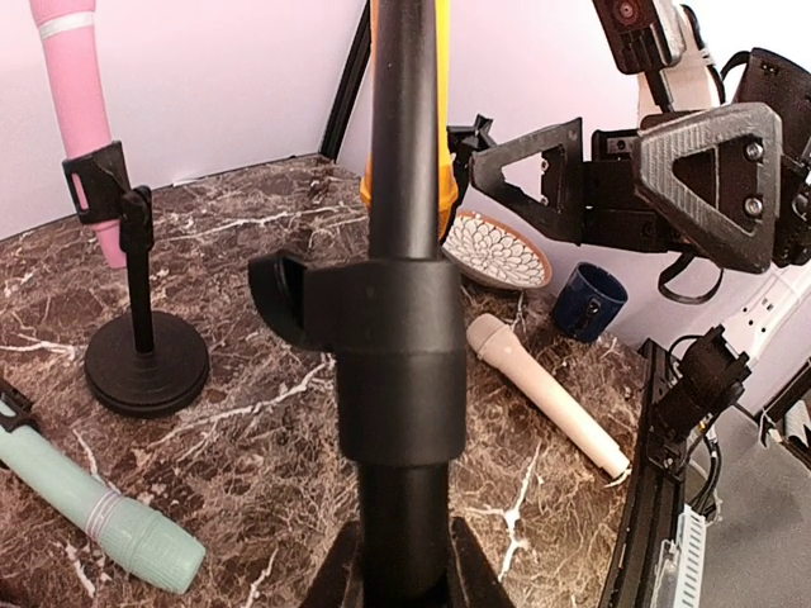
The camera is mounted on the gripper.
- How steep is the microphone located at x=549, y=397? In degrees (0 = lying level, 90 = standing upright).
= 4°
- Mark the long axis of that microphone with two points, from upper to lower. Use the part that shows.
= x=473, y=321 and x=624, y=473
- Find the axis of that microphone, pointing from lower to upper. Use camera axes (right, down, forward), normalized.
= x=-0.65, y=-0.66, z=0.37
